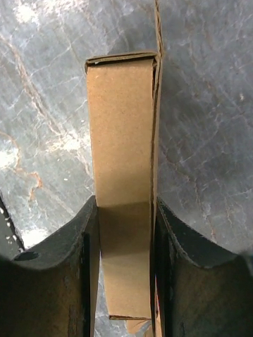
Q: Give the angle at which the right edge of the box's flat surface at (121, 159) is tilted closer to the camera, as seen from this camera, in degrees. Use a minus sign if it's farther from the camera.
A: 10
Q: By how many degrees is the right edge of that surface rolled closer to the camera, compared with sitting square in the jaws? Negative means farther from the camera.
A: 9
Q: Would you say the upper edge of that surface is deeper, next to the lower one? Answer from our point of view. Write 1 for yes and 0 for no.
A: 0
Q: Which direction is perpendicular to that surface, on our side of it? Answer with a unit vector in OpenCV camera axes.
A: [-0.15, 0.41, -0.90]
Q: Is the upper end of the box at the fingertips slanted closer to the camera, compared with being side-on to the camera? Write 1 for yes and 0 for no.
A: 1
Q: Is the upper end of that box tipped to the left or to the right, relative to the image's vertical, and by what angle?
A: to the left by 1 degree
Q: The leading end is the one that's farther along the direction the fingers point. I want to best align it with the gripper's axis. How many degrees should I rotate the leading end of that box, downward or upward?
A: turn it downward by 64 degrees
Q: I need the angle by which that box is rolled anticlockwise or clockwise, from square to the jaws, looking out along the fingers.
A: 0 degrees
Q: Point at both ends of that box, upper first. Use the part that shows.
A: (124, 51) and (127, 331)
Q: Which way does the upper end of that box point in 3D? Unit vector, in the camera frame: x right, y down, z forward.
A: [-0.01, -0.91, -0.41]
